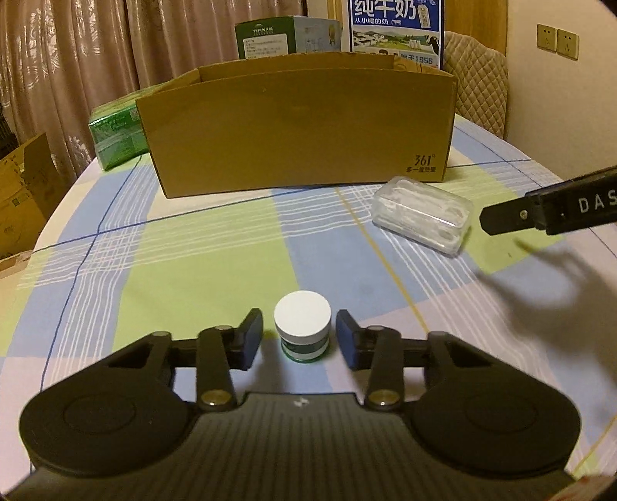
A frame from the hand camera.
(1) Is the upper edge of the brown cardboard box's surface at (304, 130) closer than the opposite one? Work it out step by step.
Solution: Normal (right, down, forward): [0.03, 0.70, -0.71]
Result: Yes
